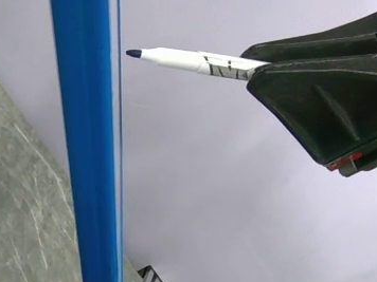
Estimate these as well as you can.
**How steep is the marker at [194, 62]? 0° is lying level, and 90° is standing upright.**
40 degrees

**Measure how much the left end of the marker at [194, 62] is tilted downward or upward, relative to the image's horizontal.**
Up by 8 degrees

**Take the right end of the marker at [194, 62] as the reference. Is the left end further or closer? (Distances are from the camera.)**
Closer

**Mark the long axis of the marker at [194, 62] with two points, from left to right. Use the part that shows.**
[126, 52] and [264, 72]

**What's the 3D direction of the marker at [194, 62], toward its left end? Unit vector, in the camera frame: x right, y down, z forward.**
x=-0.92, y=-0.09, z=-0.39

